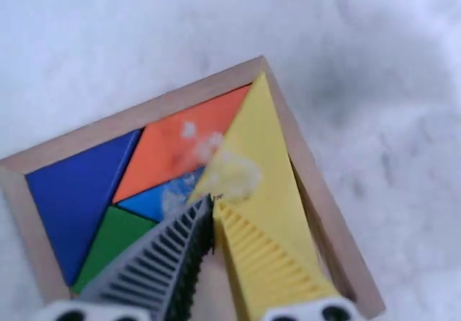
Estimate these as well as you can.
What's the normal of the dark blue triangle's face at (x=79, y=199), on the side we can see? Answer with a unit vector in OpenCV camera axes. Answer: x=0.09, y=0.01, z=-1.00
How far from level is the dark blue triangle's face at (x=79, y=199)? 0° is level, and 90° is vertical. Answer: 2 degrees.
